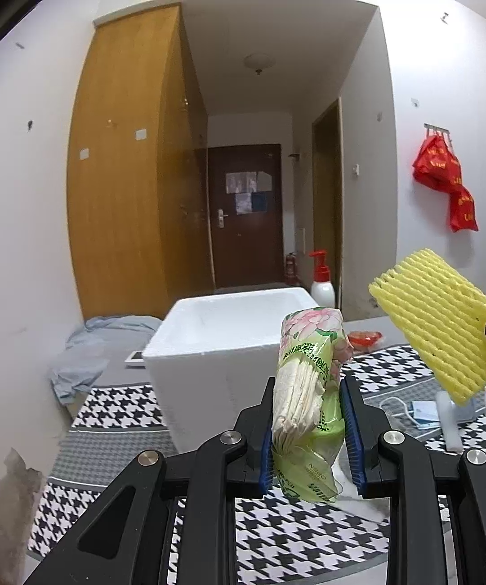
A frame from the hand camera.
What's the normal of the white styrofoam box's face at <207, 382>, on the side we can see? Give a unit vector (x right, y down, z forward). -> [0.00, 0.26, -0.97]
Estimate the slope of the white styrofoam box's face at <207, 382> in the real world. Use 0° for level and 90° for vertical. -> 90°
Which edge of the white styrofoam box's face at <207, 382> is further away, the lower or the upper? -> the lower edge
